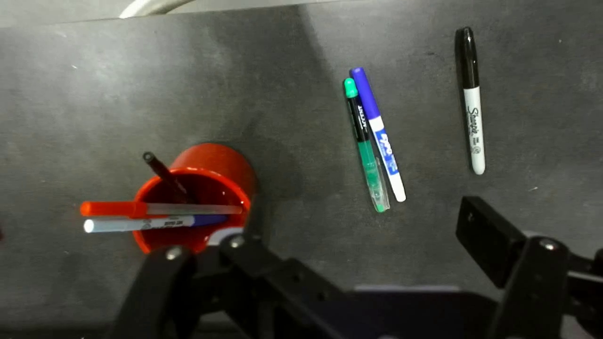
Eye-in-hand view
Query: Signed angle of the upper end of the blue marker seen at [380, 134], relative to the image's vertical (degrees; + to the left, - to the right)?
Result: 19
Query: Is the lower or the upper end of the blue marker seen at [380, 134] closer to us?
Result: the upper end
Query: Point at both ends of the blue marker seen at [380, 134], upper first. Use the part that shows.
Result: [357, 67] and [402, 201]
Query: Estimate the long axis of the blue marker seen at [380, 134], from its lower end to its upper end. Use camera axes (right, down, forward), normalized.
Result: x=-0.38, y=-0.85, z=-0.37
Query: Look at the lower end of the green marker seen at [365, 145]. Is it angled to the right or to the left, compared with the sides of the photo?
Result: to the right
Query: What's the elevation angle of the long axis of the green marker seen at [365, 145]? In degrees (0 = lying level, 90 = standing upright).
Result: 1°
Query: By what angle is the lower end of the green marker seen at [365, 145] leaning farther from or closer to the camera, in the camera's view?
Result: farther from the camera by 20°
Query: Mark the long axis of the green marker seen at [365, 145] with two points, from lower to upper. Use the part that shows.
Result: [383, 211] and [347, 78]
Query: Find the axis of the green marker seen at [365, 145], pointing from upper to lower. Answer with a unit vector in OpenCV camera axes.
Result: x=0.30, y=0.89, z=0.33
